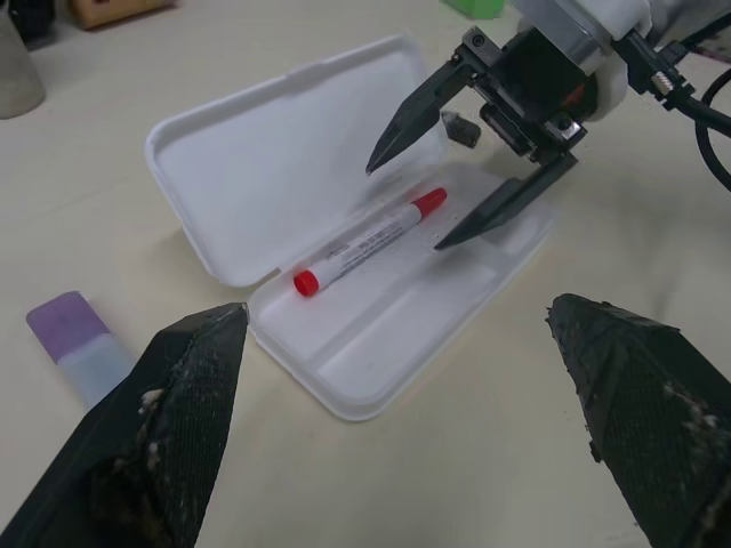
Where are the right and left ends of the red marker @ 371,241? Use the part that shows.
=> 445,191 and 297,291
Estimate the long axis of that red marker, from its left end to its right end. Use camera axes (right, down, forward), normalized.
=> x=0.71, y=-0.51, z=0.48
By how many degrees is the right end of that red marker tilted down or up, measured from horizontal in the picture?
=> 34° up
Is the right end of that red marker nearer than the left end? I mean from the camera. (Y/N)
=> N
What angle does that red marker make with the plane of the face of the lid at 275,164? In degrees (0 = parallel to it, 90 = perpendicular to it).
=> 1°
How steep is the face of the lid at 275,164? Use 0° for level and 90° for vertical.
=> 55°
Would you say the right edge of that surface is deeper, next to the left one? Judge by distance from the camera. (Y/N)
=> Y
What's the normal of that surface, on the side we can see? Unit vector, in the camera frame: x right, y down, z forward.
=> x=0.63, y=0.09, z=-0.77
